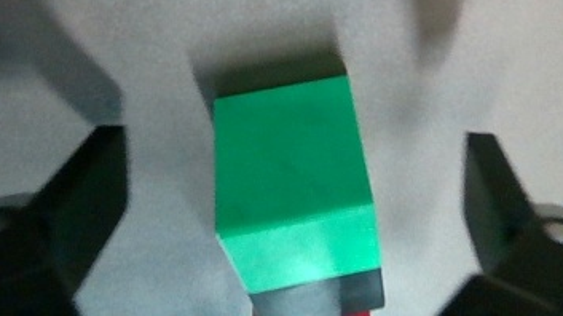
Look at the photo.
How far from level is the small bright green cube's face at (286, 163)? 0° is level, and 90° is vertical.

89°.

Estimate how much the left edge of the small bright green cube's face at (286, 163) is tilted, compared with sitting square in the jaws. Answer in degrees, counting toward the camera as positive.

-2

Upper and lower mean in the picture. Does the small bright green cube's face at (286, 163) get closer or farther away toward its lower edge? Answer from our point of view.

Closer.

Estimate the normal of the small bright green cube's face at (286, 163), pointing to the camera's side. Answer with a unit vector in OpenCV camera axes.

(-0.11, -0.47, -0.88)

